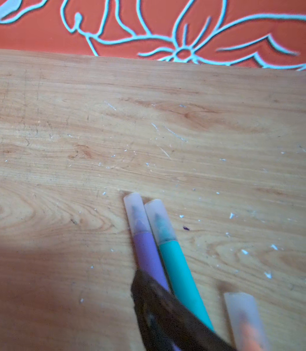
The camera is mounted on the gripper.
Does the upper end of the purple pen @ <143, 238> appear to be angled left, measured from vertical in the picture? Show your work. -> Ends: upper <128, 194>; lower <160, 291>
Result: yes
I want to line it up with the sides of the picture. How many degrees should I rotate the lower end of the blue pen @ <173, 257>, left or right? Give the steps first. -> Ends: lower <202, 330>; upper <151, 200>
Result: turn it left by 22°
